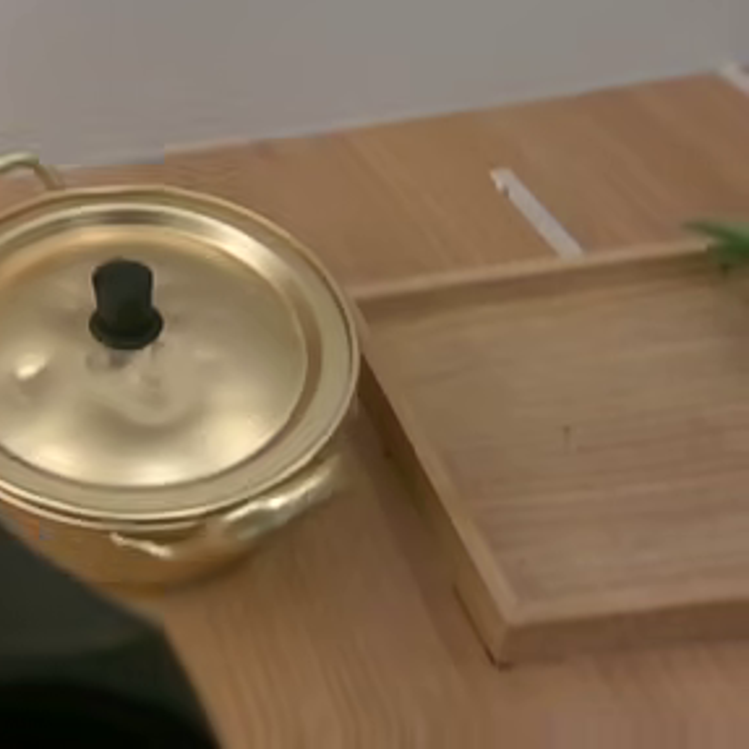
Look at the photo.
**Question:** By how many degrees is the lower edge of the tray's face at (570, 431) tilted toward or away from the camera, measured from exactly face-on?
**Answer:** toward by 41°

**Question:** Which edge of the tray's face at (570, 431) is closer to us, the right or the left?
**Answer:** left

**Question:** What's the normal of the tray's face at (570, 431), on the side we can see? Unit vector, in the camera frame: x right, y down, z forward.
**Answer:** x=0.13, y=-0.66, z=-0.74

